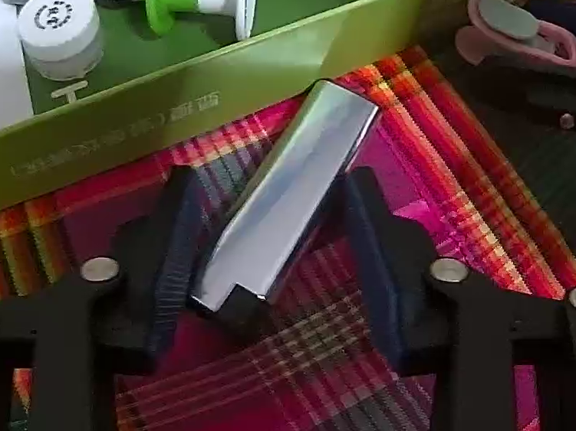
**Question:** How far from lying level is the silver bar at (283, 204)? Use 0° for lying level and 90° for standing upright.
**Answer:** 1°

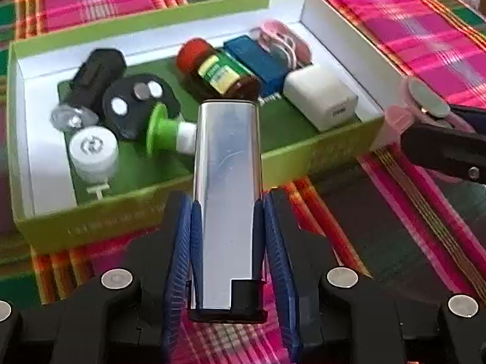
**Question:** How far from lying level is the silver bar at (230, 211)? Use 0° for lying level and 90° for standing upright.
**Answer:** 8°

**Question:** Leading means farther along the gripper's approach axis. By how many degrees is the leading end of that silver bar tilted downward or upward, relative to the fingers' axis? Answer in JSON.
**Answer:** {"direction": "up", "degrees": 36}

